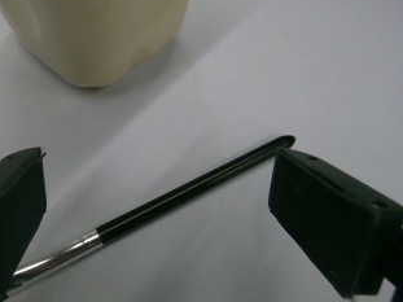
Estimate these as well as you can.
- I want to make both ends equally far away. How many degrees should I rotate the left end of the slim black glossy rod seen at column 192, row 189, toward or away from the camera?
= Turn it away from the camera by 22°.
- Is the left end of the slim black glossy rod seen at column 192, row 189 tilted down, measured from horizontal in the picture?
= Yes.
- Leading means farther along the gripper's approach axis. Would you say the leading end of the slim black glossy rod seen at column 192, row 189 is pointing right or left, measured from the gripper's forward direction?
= Right.
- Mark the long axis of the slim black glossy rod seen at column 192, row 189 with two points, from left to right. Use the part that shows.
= column 100, row 238 and column 293, row 136
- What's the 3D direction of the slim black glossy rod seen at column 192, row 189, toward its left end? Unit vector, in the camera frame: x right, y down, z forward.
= [-0.81, 0.42, -0.42]
